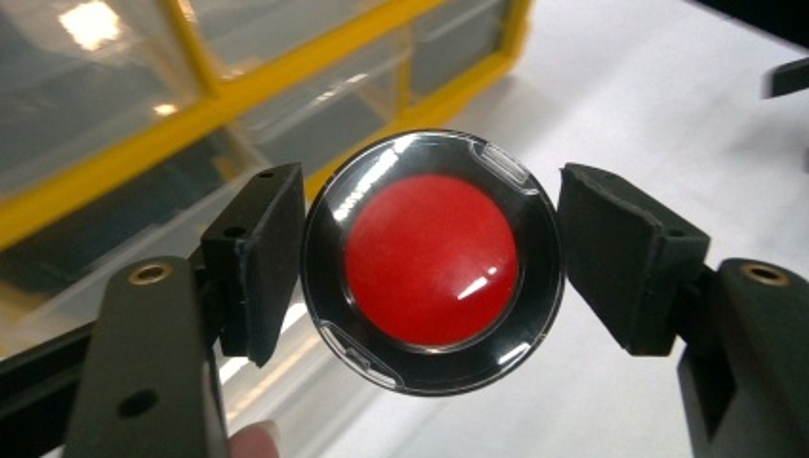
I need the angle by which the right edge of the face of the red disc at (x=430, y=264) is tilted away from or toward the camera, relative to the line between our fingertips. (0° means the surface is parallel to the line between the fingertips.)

Away by 1 degree

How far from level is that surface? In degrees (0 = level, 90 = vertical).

24 degrees

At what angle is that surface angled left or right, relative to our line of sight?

Right by 4 degrees

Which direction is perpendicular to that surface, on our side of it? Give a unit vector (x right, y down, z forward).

x=0.02, y=-0.11, z=-0.99

